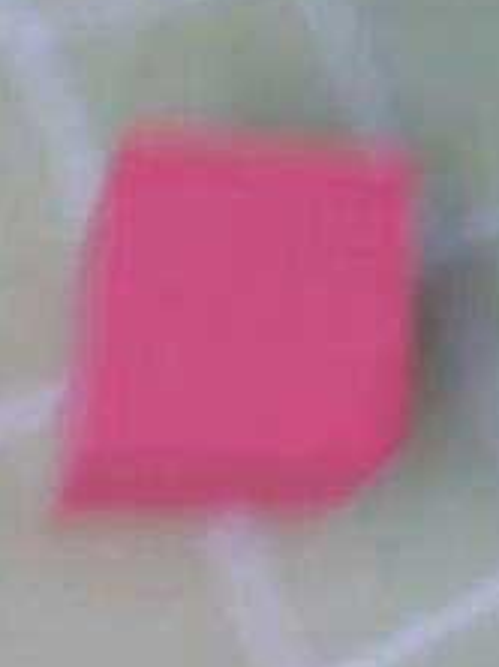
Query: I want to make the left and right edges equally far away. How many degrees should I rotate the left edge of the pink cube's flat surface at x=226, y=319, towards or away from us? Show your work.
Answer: Normal (right, down, forward): [0.12, -0.16, -0.98]
Result: Turn it away from us by 6°.
